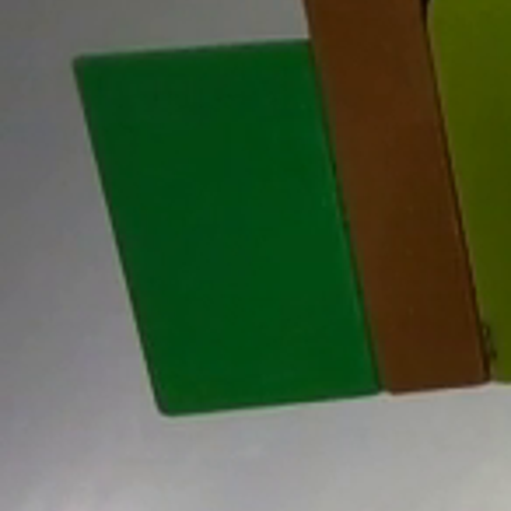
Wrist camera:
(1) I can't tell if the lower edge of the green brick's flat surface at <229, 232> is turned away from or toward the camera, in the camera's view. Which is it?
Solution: away
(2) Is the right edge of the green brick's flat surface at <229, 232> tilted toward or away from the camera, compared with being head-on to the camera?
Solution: toward
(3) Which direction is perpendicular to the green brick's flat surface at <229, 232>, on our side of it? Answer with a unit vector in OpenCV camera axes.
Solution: (-0.46, 0.17, -0.87)
